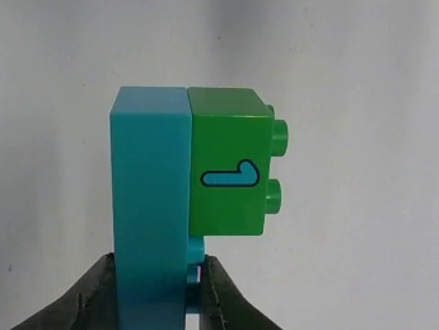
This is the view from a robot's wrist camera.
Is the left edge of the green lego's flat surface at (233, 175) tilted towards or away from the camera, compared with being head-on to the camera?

towards the camera

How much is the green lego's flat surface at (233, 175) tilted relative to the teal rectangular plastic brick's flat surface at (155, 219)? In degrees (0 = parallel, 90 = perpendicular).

5°

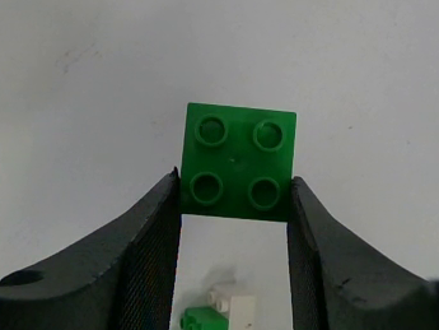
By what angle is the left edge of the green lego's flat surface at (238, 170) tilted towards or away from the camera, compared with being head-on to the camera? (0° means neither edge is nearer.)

away from the camera by 1°

